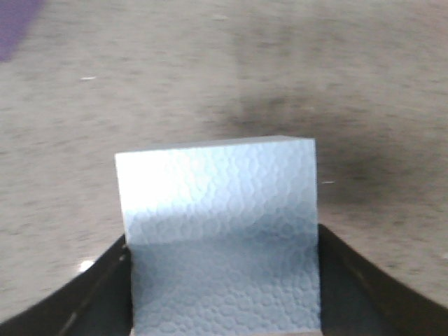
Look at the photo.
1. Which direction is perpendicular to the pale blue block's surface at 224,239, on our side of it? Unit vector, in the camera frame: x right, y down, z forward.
(0.02, 0.09, -1.00)
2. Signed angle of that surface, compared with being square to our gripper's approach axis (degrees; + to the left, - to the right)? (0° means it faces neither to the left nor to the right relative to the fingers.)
-2
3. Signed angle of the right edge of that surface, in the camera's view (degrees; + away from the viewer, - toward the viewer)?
1
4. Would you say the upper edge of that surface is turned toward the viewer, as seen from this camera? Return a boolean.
True
